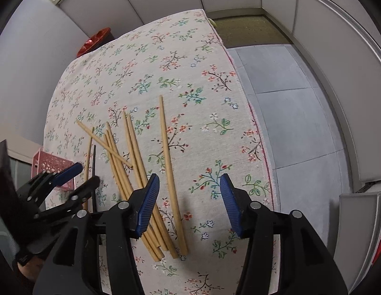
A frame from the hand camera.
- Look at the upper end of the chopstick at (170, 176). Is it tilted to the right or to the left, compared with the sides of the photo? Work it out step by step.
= Ends: upper (160, 95); lower (185, 255)
Result: to the left
